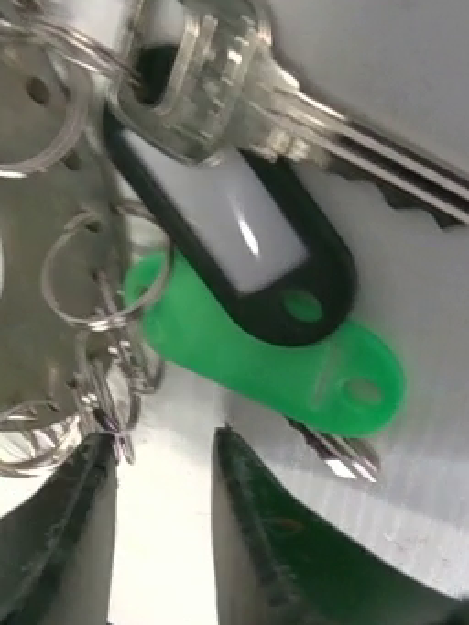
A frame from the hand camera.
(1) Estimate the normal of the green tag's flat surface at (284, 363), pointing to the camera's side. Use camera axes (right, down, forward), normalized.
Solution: [-0.36, 0.47, -0.81]
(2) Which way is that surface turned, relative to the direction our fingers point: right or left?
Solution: Left
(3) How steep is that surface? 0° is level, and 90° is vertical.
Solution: 13 deg
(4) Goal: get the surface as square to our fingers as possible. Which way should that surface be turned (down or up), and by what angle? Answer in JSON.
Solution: {"turn": "down", "degrees": 17}
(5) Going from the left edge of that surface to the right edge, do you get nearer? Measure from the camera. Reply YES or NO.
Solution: YES
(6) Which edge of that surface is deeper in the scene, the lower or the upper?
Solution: The lower edge
